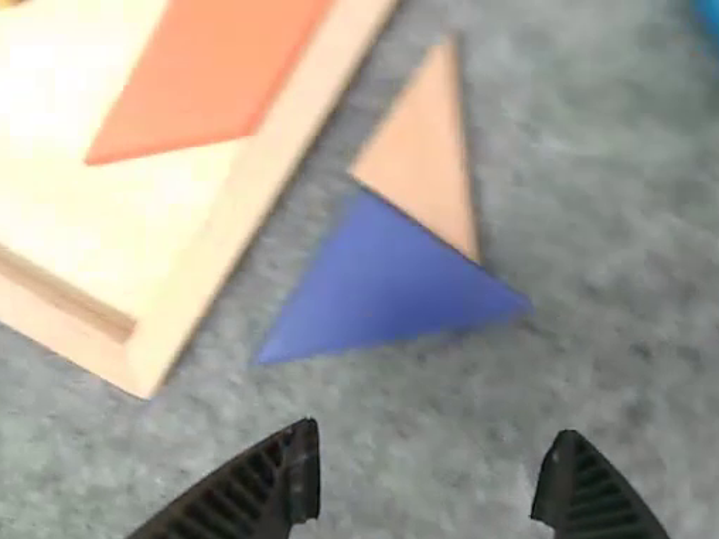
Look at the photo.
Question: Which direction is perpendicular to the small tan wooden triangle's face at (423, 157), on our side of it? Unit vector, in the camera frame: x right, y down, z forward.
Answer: x=0.05, y=0.17, z=-0.98

